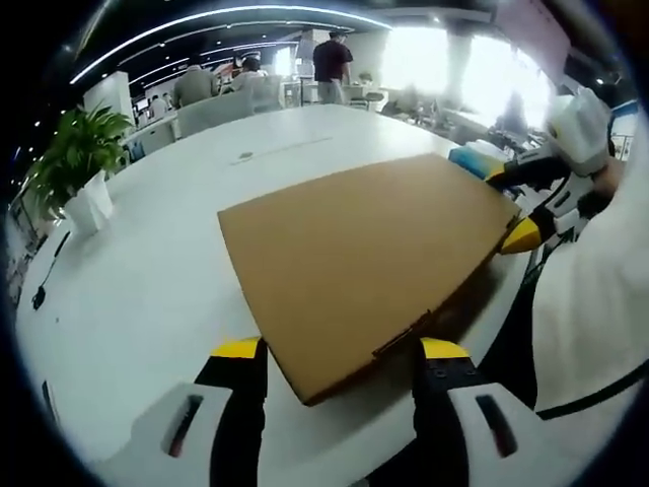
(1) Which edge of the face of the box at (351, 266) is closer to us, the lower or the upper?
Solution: Lower.
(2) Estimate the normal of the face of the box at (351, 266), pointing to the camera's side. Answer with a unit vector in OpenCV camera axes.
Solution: [0.00, -0.68, -0.73]
